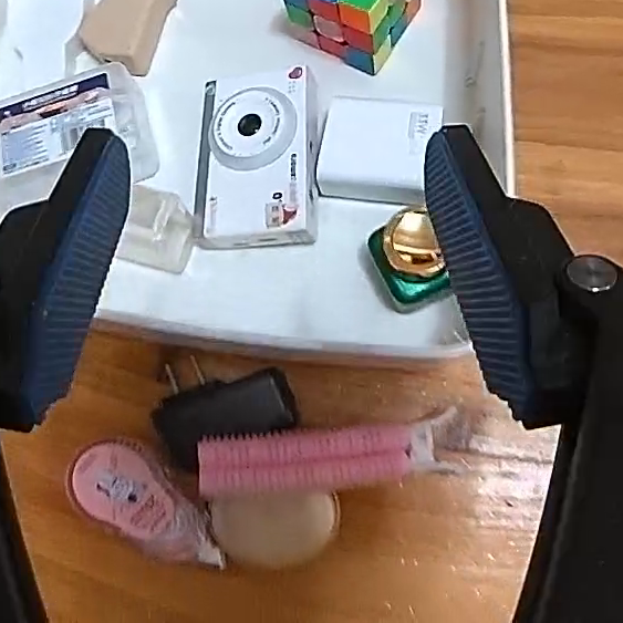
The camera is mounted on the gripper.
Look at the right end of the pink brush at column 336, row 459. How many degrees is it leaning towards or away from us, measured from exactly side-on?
Away by 12°.
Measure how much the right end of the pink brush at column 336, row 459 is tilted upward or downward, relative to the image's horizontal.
Up by 6°.
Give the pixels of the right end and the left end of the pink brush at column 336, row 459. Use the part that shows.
column 472, row 437 and column 197, row 467
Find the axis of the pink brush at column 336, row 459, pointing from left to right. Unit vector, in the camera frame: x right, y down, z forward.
[0.98, -0.06, 0.18]
